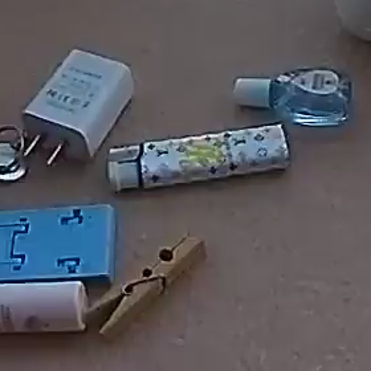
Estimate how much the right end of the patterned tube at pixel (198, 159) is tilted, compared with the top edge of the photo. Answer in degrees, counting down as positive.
-9
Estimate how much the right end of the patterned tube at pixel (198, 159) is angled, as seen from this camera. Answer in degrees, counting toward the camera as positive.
-1
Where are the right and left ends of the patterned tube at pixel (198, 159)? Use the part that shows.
(289, 144) and (106, 172)
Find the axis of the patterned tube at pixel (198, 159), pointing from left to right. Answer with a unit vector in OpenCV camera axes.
[0.99, -0.15, -0.01]
